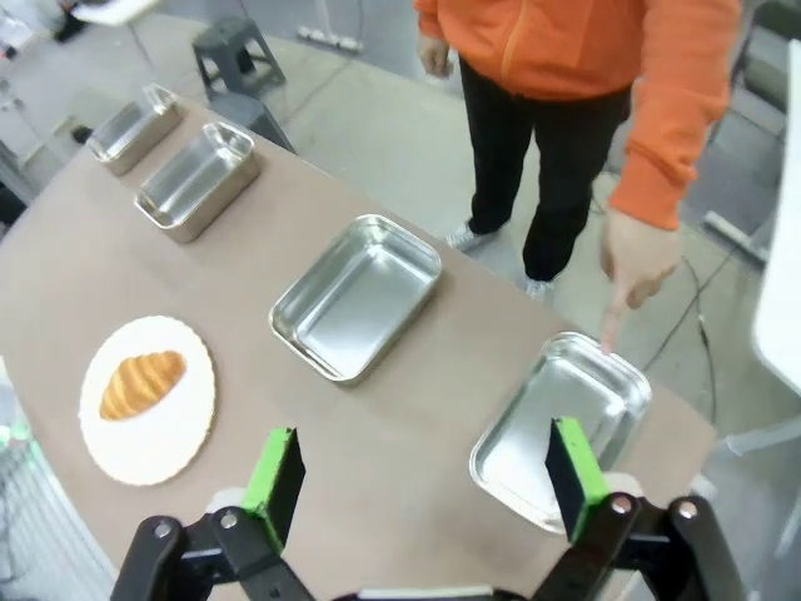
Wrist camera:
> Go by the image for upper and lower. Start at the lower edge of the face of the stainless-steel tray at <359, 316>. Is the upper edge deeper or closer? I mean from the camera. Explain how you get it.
Normal (right, down, forward): x=-0.12, y=-0.42, z=-0.90
Result: deeper
